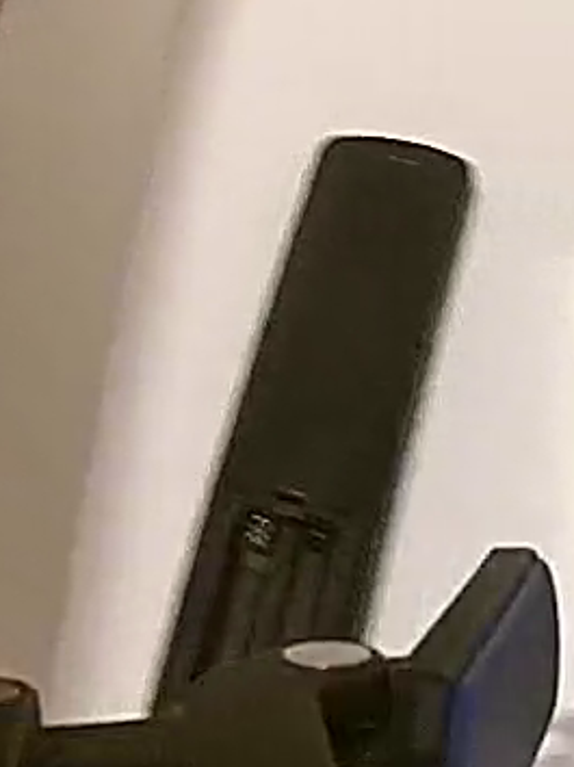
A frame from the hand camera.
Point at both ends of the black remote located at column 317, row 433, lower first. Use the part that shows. column 238, row 729 and column 406, row 138
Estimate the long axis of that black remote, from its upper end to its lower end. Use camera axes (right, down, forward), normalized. x=-0.27, y=0.84, z=-0.46
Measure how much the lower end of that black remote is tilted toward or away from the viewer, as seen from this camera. 27 deg toward
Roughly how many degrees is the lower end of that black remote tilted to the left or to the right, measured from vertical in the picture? 16 deg left
